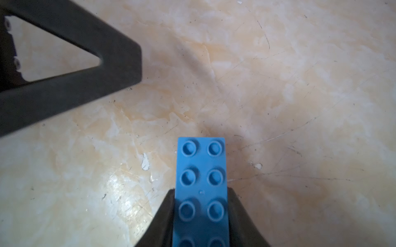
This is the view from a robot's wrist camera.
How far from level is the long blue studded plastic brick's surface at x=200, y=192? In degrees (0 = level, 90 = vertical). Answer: 2°.
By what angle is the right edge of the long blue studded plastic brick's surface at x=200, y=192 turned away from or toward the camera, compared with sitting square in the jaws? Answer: 0°.
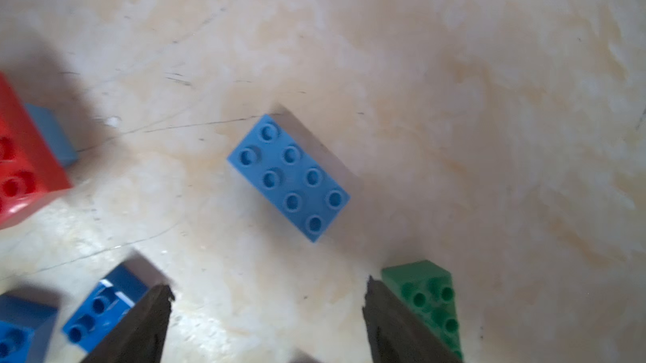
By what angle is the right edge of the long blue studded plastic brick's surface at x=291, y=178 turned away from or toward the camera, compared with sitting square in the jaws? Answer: Away by 5°.
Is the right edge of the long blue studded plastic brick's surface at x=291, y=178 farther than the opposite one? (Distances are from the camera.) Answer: Yes.
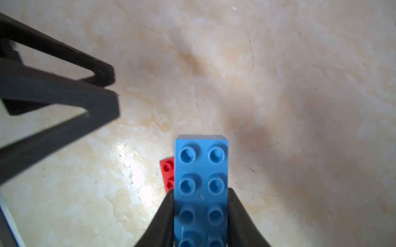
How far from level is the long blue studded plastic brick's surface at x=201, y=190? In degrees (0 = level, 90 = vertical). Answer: 2°.
